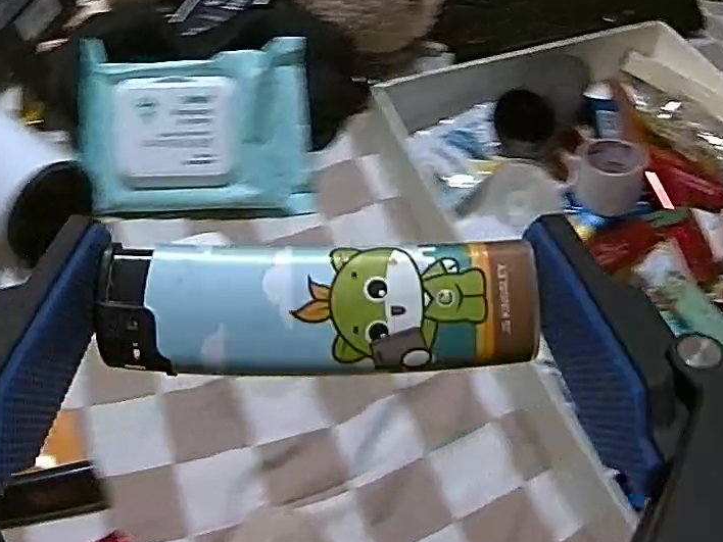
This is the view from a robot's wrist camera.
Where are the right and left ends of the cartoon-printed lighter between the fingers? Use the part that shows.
<538, 300> and <97, 305>
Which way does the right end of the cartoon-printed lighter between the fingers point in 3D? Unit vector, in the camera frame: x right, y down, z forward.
(1.00, -0.02, 0.08)
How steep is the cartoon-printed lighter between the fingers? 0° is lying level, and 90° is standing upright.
3°
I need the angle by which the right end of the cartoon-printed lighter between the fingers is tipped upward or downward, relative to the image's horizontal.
1° upward
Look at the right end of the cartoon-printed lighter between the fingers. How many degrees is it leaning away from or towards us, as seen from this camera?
1° away from us
